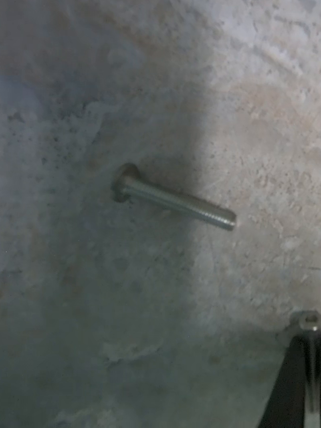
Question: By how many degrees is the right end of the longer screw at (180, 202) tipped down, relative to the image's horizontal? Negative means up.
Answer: 20

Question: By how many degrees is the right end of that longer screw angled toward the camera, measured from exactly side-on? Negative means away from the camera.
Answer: 22

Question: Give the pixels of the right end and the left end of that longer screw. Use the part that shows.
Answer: (236, 223) and (113, 178)

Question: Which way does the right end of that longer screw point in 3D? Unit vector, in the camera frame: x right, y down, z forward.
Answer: (0.85, 0.35, -0.40)

